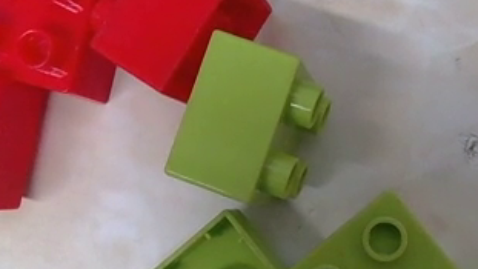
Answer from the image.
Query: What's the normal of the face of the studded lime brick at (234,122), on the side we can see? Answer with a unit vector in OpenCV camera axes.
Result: [-0.24, -0.11, -0.96]
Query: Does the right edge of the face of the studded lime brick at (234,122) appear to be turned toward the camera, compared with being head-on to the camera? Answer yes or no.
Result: Yes.
